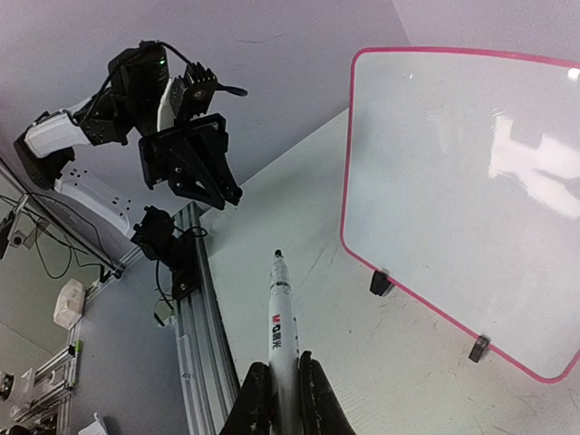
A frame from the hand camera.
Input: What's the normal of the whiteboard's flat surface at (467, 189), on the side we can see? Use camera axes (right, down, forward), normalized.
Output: x=-0.85, y=0.20, z=-0.49
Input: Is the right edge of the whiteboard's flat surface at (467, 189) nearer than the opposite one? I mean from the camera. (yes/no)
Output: Yes
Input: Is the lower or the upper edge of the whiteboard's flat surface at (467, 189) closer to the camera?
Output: The upper edge
